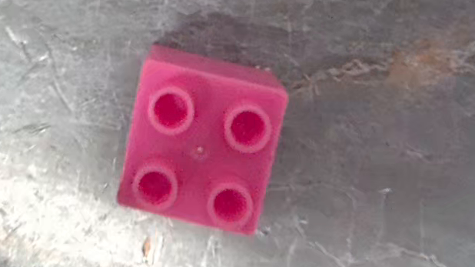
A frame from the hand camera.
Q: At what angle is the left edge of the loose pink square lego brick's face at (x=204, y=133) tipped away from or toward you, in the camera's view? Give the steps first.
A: Normal (right, down, forward): (0.10, 0.28, -0.96)
Result: Toward by 2°
